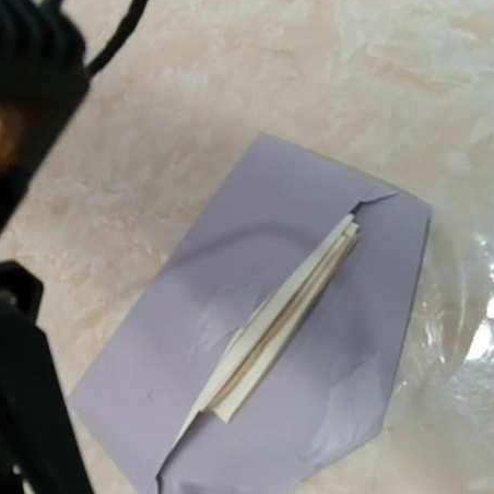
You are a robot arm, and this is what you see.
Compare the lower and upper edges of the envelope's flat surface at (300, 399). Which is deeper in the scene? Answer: the upper edge
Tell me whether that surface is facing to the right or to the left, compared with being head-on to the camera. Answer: to the left
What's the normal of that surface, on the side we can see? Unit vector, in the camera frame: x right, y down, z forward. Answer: x=-0.40, y=-0.38, z=-0.84
